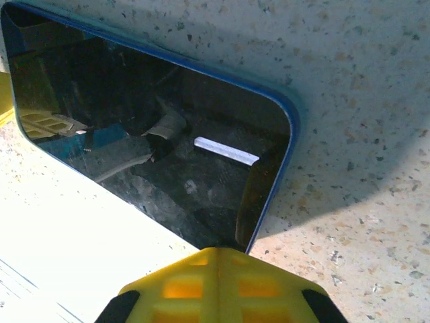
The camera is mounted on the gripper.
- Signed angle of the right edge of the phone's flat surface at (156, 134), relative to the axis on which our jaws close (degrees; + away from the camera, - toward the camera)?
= -26
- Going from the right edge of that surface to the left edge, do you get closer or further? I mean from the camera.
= further
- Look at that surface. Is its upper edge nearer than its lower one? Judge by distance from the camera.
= yep
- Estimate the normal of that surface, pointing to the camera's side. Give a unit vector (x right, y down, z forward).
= x=-0.44, y=0.34, z=-0.83
